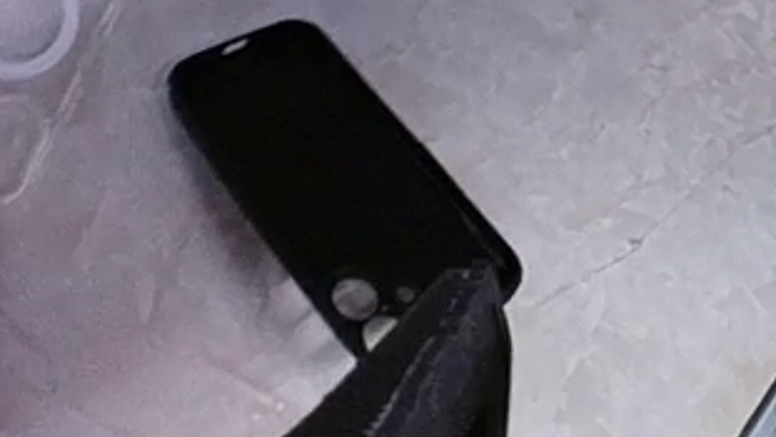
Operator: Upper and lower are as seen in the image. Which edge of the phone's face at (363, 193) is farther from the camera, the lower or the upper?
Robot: upper
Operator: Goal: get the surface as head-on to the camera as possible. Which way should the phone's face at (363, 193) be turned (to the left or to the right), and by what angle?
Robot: turn it 2 degrees left
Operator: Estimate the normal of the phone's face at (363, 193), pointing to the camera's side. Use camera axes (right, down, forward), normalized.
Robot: (0.05, -0.43, -0.90)
